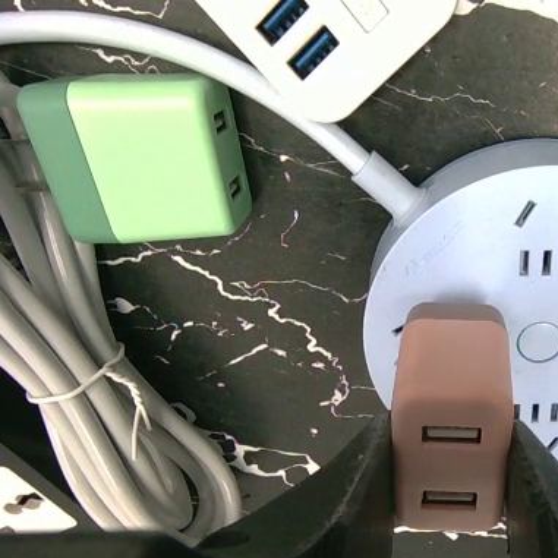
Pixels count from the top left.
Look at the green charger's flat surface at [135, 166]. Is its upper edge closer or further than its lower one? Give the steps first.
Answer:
Normal (right, down, forward): (-0.20, 0.40, -0.89)
Result: Closer.
